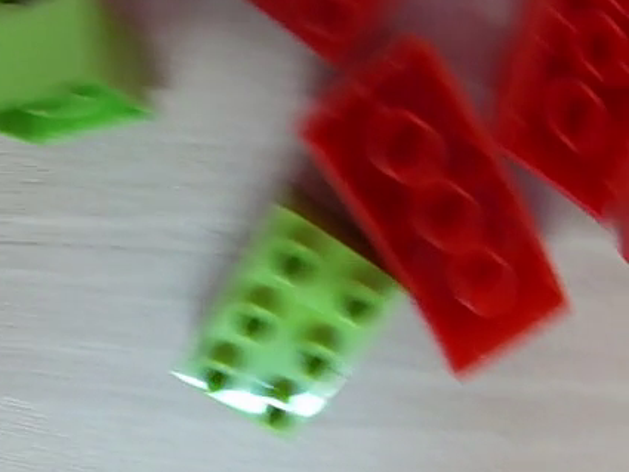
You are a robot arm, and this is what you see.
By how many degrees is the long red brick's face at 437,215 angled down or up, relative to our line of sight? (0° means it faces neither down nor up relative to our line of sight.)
16 degrees down

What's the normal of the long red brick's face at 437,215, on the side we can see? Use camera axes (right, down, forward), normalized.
x=-0.05, y=0.31, z=-0.95

